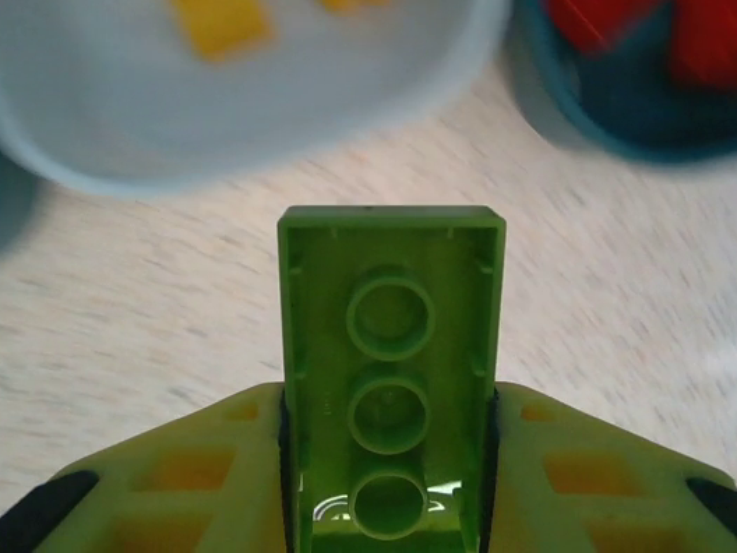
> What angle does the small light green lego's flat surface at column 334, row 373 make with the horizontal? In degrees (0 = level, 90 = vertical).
11 degrees
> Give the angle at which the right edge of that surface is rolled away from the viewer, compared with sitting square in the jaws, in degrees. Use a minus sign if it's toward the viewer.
3
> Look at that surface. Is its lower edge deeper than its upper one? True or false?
True
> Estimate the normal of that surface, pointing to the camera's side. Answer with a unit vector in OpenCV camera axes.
(0.02, 0.33, -0.94)
